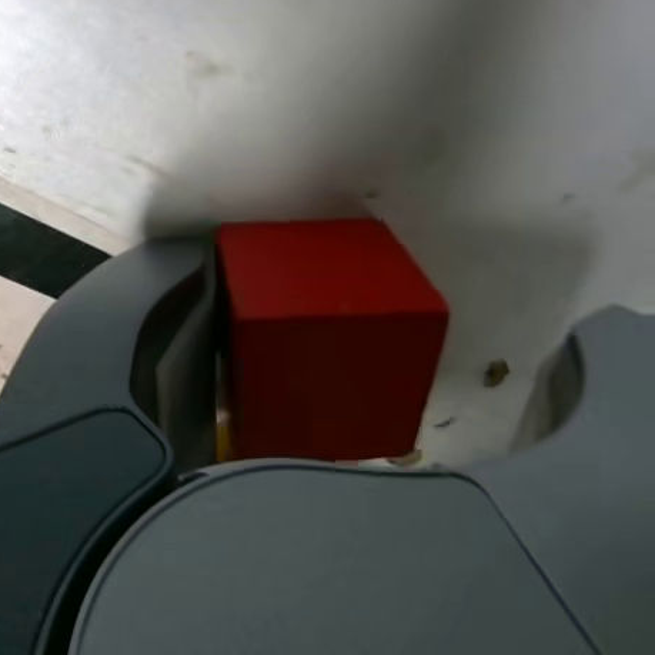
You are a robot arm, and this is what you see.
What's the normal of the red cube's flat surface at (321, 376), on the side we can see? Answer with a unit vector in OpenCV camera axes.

(0.24, 0.52, -0.82)

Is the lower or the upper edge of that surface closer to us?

upper

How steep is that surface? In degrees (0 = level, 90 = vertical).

4°

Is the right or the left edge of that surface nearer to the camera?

left

